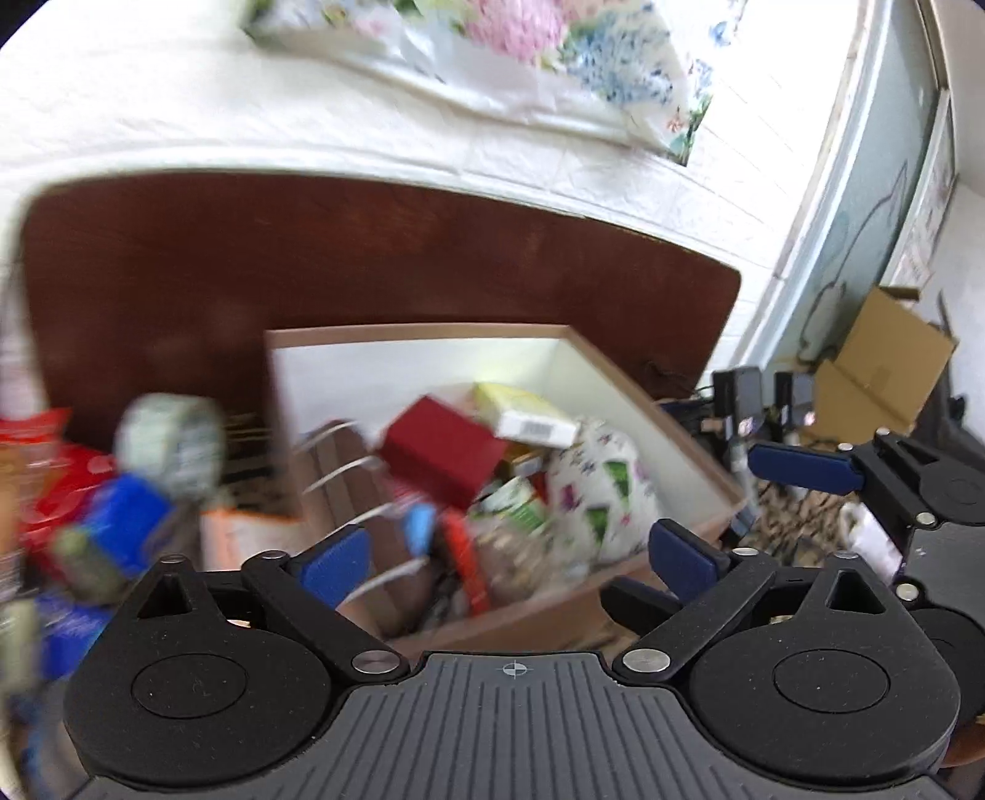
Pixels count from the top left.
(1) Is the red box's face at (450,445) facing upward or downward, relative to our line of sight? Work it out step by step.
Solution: Normal (right, down, forward): [0.38, -0.75, -0.54]
Result: Up.
